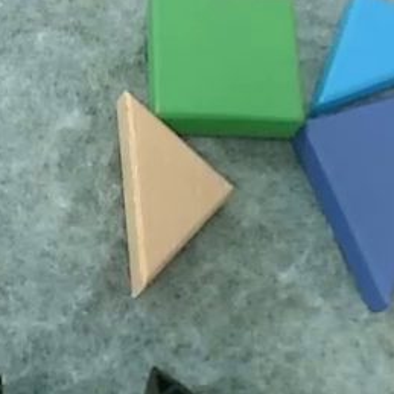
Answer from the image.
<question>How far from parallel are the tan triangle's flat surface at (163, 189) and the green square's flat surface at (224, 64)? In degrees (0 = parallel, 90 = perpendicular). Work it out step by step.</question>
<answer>Normal (right, down, forward): (0.30, -0.38, -0.87)
Other normal: (0.23, -0.40, -0.89)
Result: 5°</answer>
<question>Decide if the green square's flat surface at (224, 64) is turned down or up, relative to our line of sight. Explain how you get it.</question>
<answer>Normal (right, down, forward): (0.23, -0.40, -0.89)
Result: up</answer>
